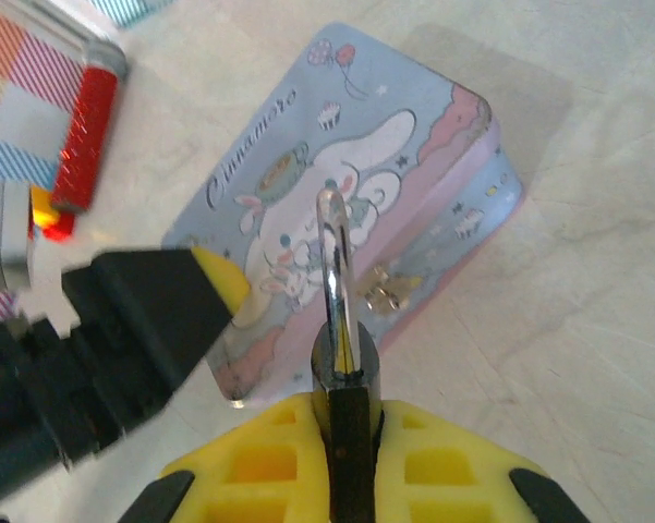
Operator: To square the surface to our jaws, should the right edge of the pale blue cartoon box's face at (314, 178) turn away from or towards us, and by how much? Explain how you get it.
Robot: Normal (right, down, forward): x=-0.56, y=-0.28, z=-0.78
Line between the fingertips: x=1.00, y=-0.01, z=-0.05
Result: Turn it 31° away from us
